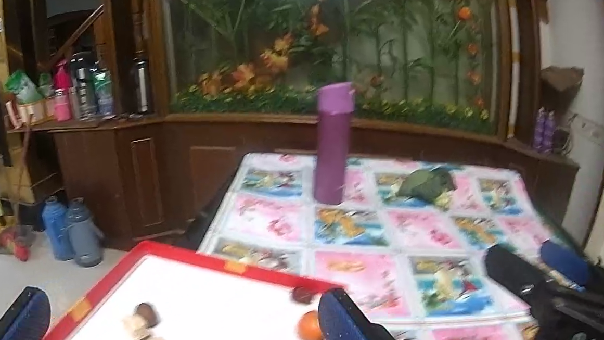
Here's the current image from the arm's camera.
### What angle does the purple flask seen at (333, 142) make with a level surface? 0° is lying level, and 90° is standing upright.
87°

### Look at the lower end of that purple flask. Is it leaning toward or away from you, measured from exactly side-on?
away

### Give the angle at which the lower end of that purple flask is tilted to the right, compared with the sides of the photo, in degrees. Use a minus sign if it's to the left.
-4

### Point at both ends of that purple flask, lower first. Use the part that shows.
(327, 204) and (335, 81)

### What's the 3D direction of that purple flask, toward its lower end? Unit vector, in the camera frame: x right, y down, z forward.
(-0.06, 0.93, 0.37)

